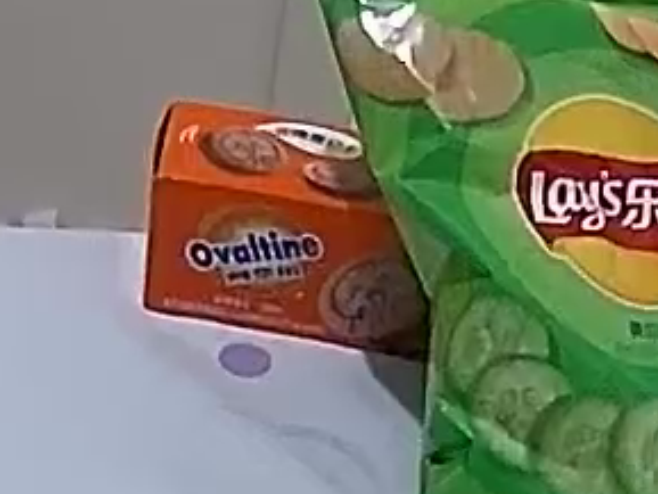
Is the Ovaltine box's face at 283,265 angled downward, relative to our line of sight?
yes
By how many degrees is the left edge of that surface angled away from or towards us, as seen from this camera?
away from us by 6 degrees
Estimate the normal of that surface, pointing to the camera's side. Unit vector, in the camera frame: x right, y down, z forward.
(-0.06, 0.58, -0.81)
